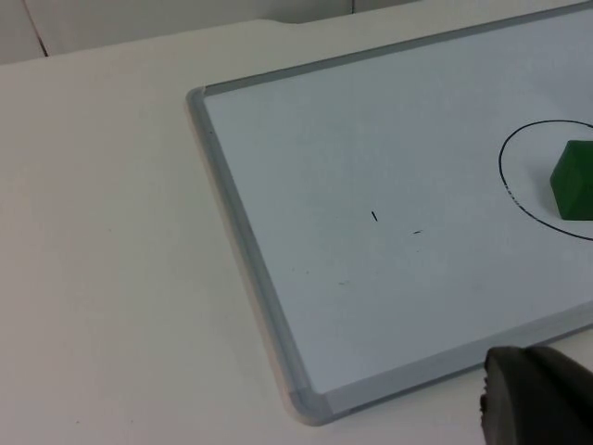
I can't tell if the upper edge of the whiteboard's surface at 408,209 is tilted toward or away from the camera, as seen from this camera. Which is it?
Away from the camera.
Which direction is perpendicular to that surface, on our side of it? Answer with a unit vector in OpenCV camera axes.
[-0.02, -0.65, -0.76]
